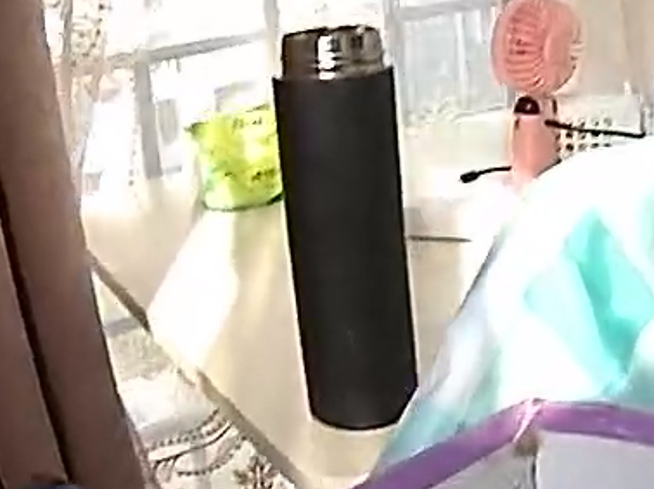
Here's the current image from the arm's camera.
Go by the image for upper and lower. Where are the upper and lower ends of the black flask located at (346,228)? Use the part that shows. (329,26) and (368,429)
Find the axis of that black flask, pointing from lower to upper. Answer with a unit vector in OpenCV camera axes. [-0.10, -0.96, -0.26]
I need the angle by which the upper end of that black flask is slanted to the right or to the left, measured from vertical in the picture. Left by 6°
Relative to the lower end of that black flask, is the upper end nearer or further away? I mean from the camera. Nearer
